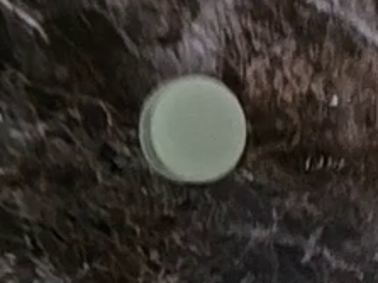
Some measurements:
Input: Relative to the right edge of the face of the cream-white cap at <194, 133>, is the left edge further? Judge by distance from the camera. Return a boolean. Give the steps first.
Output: Normal (right, down, forward): [0.30, -0.17, -0.94]
Result: False
